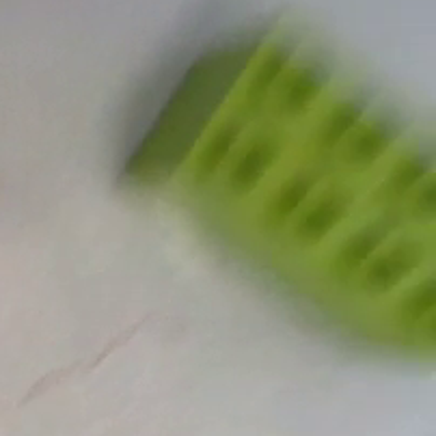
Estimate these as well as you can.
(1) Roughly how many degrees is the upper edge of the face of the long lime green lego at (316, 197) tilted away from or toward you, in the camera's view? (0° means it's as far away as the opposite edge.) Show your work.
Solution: Normal (right, down, forward): (0.53, 0.03, -0.85)
Result: 1° toward
